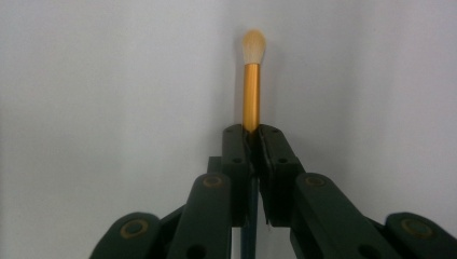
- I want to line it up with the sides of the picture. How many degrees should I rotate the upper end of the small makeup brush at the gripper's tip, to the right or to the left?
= turn it 3 degrees left
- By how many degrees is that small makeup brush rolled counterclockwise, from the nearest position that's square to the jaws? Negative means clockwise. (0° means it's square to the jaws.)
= -2
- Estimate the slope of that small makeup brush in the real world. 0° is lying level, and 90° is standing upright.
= 1 degree
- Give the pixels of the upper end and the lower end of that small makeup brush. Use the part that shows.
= 254,29 and 249,134
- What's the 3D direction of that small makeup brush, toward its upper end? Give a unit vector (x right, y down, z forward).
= x=0.03, y=-0.99, z=-0.16
